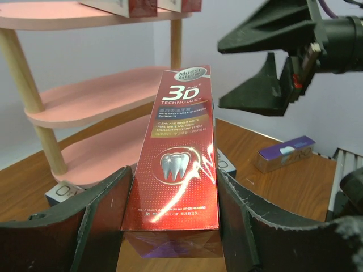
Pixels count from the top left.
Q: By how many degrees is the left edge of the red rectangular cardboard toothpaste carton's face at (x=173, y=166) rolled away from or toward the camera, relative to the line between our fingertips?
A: 9° away
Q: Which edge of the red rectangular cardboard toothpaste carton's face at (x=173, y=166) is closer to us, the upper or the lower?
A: Lower
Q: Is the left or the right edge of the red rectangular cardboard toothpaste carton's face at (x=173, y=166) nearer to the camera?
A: Right
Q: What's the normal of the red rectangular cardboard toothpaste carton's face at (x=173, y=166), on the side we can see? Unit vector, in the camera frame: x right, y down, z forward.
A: (-0.16, -0.73, -0.67)
